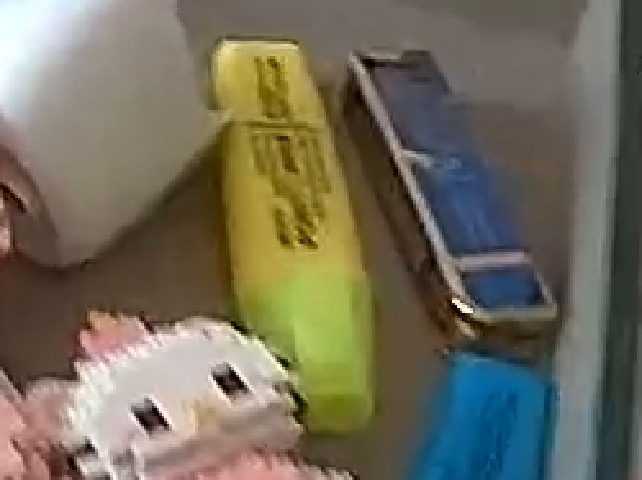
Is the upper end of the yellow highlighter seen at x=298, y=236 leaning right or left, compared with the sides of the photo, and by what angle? left by 13°
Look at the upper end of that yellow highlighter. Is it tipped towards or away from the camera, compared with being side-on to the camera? away
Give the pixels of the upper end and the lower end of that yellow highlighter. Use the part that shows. x=251, y=34 and x=343, y=437
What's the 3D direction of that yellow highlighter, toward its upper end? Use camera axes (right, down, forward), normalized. (-0.17, -0.70, 0.69)
